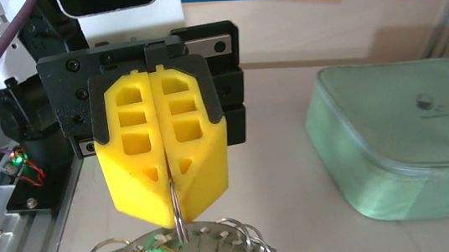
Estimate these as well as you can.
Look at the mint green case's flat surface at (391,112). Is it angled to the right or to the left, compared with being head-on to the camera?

Right

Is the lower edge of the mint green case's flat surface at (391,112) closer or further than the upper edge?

Closer

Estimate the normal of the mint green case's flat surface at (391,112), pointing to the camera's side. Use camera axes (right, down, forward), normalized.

(0.08, -0.79, -0.61)

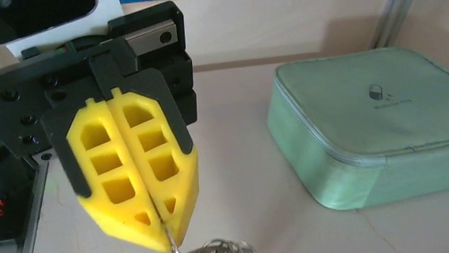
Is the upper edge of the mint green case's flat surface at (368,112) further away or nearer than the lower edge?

Further away

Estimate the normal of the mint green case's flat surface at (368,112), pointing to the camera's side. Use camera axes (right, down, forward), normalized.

(0.05, -0.79, -0.61)

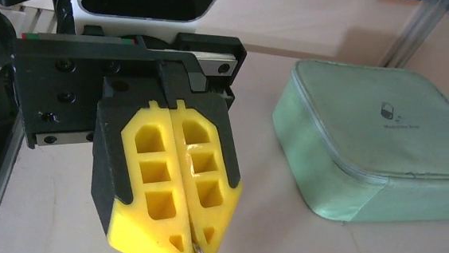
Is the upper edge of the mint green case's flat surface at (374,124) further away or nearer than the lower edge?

Further away

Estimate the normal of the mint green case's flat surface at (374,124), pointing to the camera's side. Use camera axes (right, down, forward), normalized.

(0.27, -0.72, -0.63)

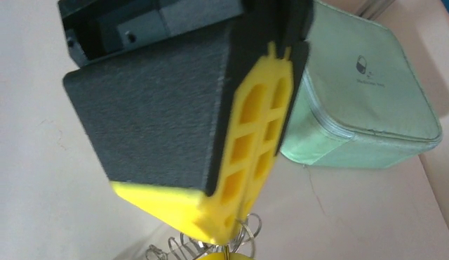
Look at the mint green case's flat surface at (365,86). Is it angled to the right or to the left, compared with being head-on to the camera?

Right

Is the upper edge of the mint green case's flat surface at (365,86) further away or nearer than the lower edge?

Further away

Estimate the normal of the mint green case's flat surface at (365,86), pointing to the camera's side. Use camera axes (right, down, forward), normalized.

(0.42, -0.48, -0.77)

